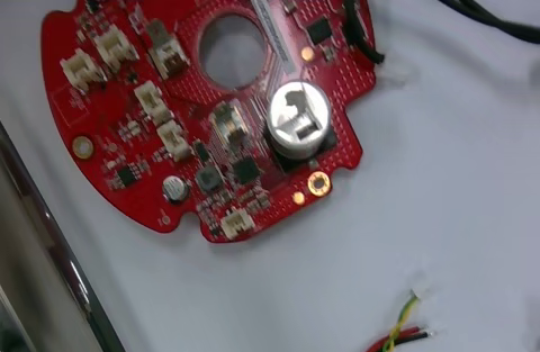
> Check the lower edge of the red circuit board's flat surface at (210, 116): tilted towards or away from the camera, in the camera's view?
towards
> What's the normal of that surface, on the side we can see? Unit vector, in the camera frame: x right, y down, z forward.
x=-0.02, y=-0.15, z=-0.99
